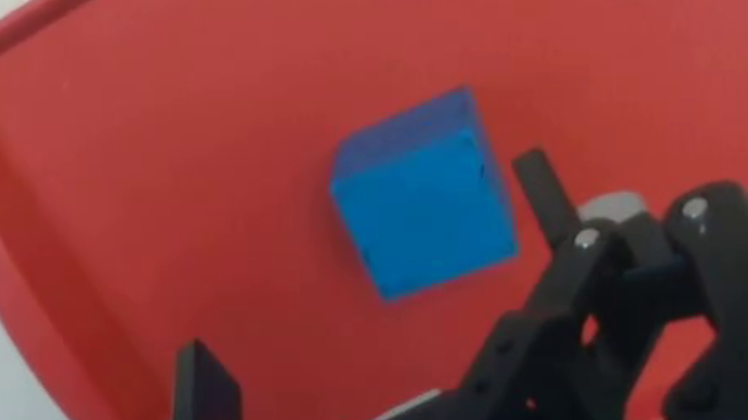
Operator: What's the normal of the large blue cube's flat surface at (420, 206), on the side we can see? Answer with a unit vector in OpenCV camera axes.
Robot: x=-0.08, y=0.43, z=-0.90
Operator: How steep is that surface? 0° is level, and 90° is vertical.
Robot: 2°
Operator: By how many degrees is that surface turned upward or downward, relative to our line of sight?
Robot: 25° down
